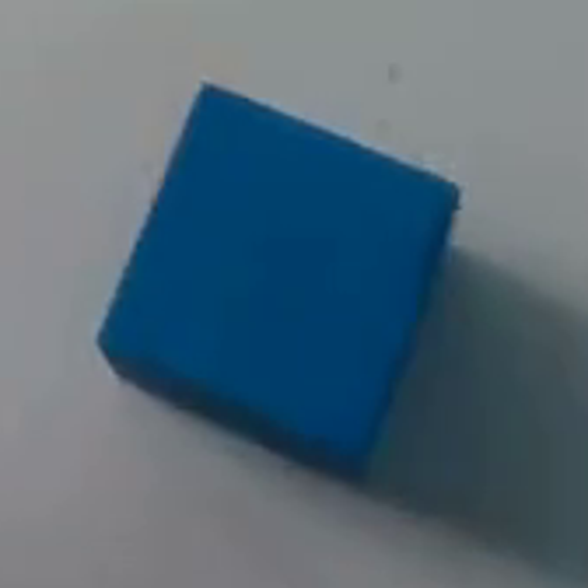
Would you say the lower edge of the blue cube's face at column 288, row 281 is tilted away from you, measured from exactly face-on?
No
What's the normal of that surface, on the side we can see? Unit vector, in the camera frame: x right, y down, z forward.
(-0.02, -0.20, -0.98)
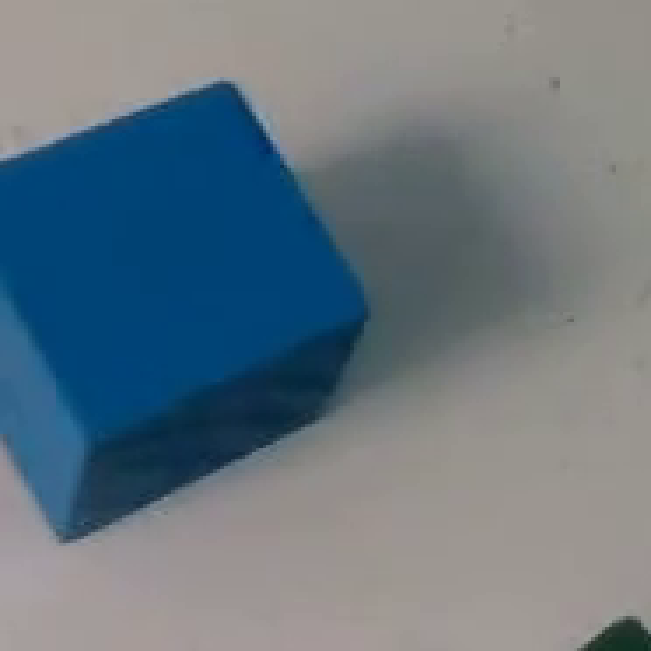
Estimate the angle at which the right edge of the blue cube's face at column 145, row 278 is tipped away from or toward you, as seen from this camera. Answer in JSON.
{"direction": "away", "degrees": 4}
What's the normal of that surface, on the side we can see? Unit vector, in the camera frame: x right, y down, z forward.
(0.12, -0.44, -0.89)
